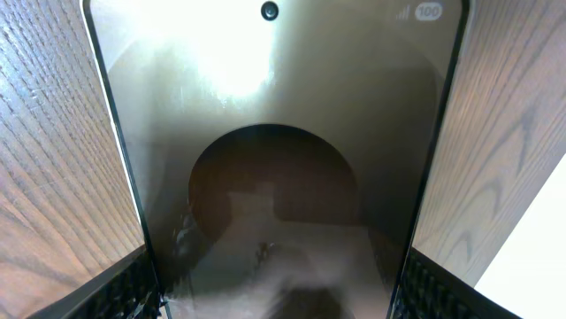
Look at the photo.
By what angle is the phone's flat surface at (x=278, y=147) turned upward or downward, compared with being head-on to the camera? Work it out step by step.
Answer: Normal (right, down, forward): x=-0.03, y=0.39, z=-0.92
Result: down by 20°
